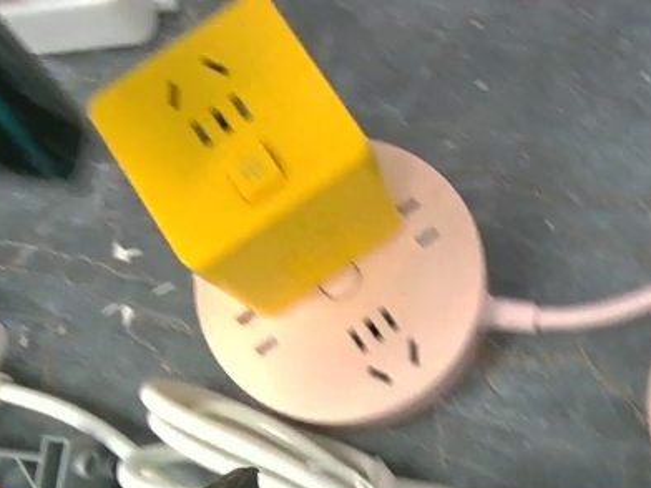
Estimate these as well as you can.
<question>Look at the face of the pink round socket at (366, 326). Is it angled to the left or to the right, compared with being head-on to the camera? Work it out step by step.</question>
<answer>Normal (right, down, forward): x=-0.25, y=-0.32, z=-0.91
Result: Left.</answer>
